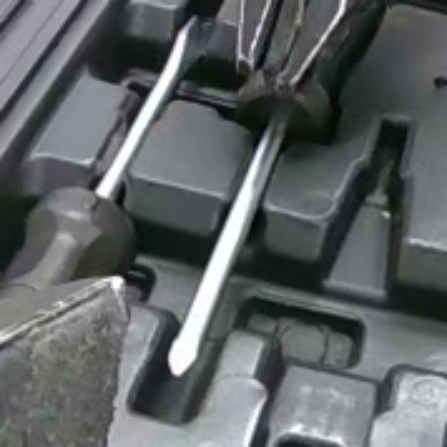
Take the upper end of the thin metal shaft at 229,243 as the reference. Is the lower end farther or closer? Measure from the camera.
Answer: closer
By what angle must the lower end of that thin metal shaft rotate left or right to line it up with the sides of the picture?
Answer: turn it 22° right
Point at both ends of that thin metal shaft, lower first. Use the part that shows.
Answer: 176,376 and 284,108
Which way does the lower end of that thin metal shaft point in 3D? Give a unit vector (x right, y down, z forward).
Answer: (-0.29, 0.69, -0.66)
